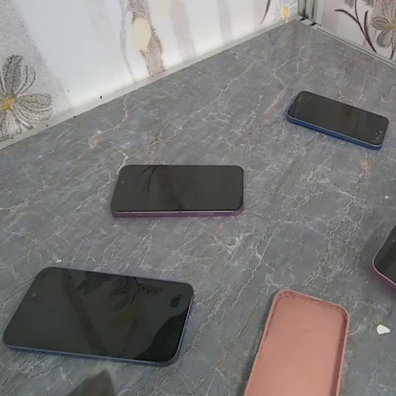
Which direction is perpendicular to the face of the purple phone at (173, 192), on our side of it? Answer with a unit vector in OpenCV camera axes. (-0.08, -0.66, -0.75)
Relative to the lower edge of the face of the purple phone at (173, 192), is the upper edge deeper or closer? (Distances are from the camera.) deeper
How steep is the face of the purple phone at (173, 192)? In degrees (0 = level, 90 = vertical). 2°
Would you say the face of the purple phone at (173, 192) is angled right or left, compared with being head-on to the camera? left
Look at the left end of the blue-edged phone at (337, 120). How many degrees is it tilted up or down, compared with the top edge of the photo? 19° up
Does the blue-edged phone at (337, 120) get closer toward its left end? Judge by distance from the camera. no
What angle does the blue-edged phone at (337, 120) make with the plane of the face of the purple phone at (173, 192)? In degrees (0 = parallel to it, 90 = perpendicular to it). 1°
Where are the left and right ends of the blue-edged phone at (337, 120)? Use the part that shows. (289, 103) and (385, 137)
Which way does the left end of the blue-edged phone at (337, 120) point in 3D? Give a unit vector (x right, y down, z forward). (-0.84, -0.36, 0.41)
